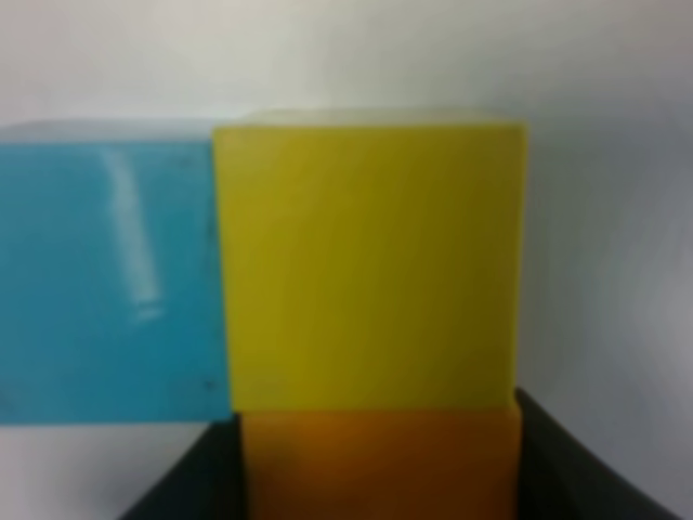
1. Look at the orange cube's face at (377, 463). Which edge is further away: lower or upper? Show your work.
Normal (right, down, forward): (0.00, 0.31, -0.95)
Result: Lower.
